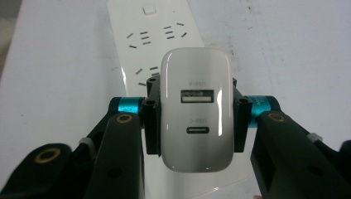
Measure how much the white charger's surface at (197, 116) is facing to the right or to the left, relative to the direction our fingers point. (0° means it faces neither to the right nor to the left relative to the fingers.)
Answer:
Left by 4 deg
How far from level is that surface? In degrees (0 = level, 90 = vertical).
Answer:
14 deg
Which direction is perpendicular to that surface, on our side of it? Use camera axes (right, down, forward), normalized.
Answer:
x=-0.05, y=-0.08, z=-1.00
